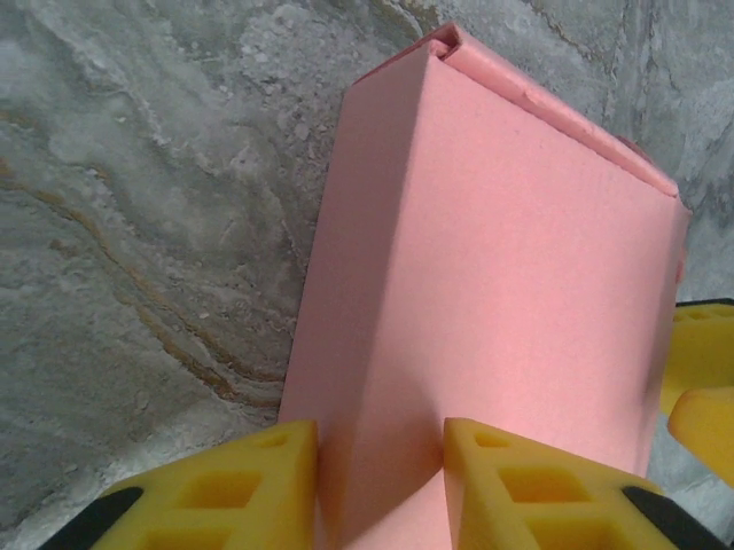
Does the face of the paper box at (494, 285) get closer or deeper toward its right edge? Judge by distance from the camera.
Deeper

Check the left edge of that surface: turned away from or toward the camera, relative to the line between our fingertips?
Toward

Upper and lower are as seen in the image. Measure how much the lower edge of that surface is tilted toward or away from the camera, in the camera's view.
6 degrees away

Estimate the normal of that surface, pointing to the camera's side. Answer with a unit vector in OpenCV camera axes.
(0.54, 0.05, -0.84)

